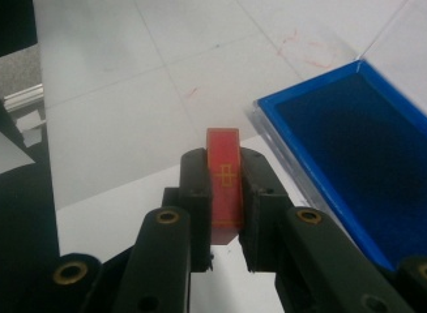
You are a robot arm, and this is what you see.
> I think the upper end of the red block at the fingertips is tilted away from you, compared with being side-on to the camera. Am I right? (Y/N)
Y
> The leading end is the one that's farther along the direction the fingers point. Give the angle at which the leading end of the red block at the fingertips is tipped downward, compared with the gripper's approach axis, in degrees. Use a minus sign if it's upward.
-47
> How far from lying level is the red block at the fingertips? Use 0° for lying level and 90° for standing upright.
5 degrees
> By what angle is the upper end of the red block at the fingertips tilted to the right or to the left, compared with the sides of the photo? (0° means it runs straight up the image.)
left by 1 degree
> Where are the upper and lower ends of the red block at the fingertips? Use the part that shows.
(225, 128) and (227, 244)
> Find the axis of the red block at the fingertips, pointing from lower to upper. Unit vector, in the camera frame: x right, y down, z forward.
x=0.00, y=-0.91, z=0.42
